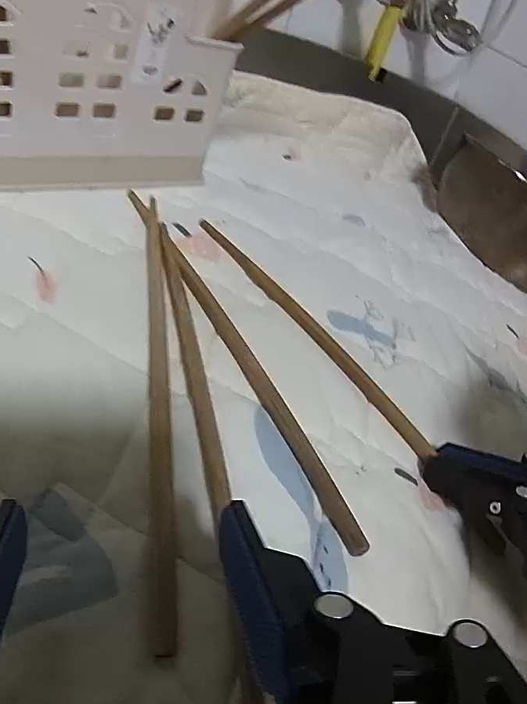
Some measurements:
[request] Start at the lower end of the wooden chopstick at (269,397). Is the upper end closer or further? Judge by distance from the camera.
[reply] Further.
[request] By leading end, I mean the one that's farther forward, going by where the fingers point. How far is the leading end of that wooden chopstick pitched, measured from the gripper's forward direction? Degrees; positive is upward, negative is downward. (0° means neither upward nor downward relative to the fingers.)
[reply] 38
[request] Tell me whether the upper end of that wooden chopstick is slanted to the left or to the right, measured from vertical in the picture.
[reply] Left.
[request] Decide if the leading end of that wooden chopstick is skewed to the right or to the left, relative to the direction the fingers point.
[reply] Left.
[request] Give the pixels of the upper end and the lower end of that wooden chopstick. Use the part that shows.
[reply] (167,245) and (361,554)
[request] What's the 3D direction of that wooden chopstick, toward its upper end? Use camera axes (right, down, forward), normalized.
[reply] (-0.50, -0.72, 0.49)
